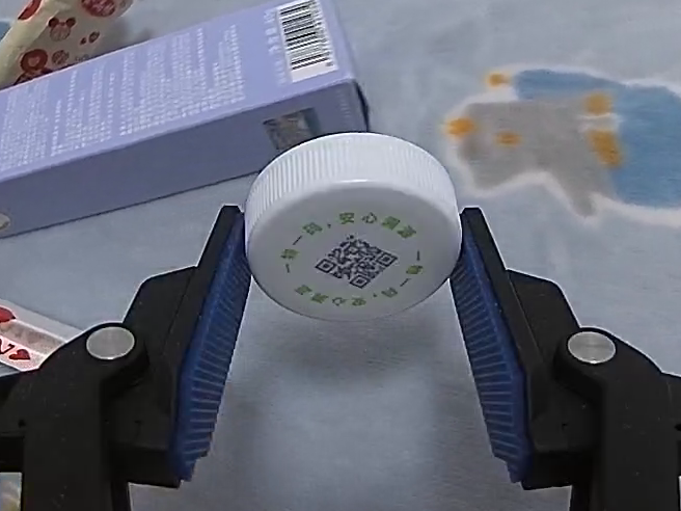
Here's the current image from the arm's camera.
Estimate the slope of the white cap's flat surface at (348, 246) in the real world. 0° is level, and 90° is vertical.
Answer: 72 degrees
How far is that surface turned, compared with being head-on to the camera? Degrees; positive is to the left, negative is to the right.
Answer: -3
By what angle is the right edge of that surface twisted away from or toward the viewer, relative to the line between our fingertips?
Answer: 2 degrees away from the viewer
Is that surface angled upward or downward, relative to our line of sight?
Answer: downward
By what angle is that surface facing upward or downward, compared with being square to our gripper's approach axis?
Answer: 15 degrees downward
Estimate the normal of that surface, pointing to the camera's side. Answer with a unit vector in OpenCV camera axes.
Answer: (0.03, 0.73, -0.68)
